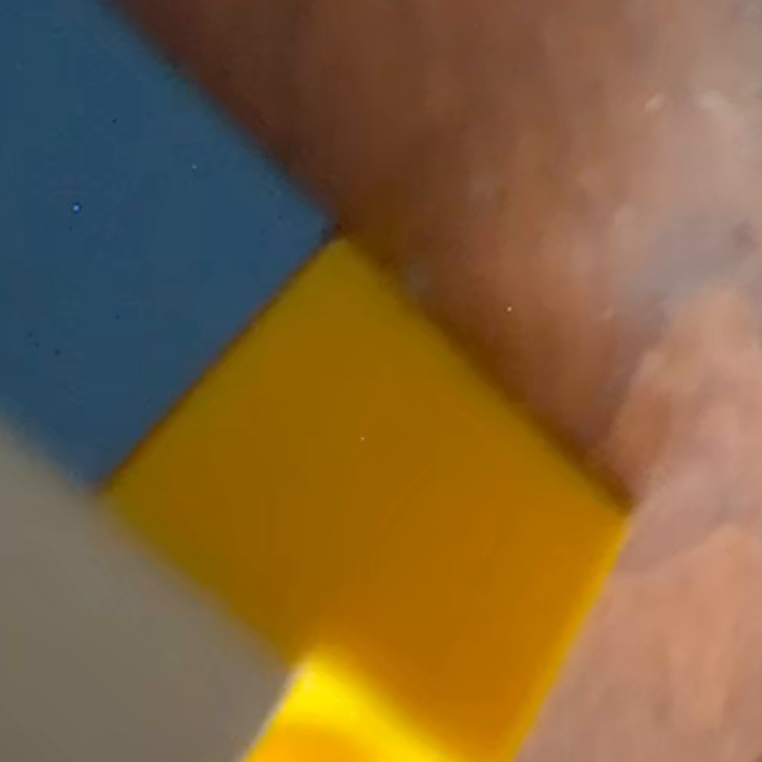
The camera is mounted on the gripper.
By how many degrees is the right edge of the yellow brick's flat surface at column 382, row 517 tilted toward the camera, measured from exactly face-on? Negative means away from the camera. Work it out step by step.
Normal (right, down, forward): (0.60, -0.25, -0.76)
Result: -38
